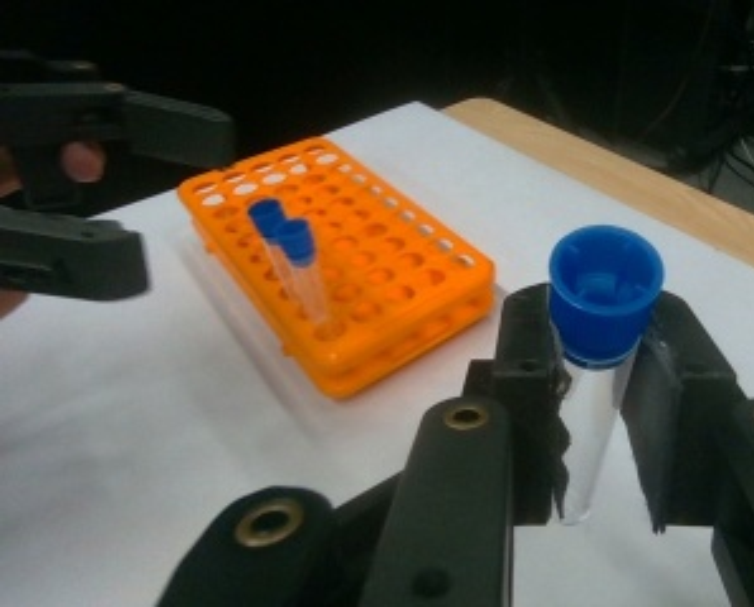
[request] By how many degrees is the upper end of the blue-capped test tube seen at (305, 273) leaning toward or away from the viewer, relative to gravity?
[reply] 10 degrees toward
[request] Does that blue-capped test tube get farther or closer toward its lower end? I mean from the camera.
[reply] Farther
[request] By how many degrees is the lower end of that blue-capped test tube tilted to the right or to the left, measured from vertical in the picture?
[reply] 15 degrees right
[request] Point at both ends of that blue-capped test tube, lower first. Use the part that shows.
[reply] (319, 325) and (290, 220)
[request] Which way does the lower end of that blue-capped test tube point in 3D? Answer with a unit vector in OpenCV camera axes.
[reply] x=0.08, y=0.63, z=0.77
